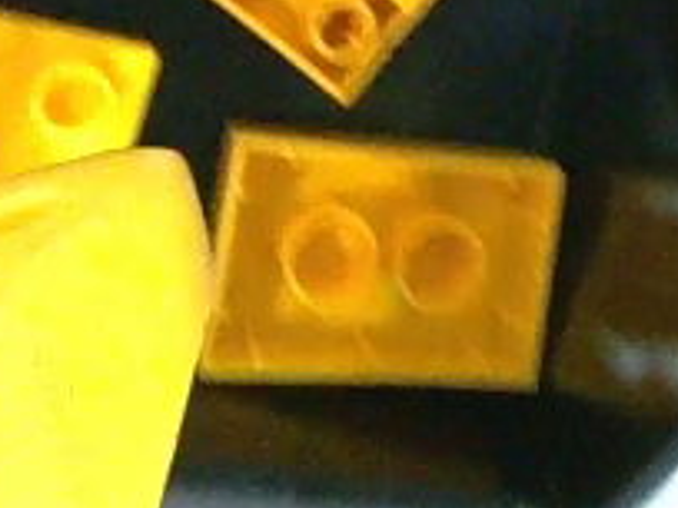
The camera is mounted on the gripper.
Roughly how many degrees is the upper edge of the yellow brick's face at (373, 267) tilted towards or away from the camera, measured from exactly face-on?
Towards by 4°.

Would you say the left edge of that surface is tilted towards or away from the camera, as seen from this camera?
Towards.

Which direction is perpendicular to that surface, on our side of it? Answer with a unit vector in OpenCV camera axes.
[0.15, 0.06, -0.99]

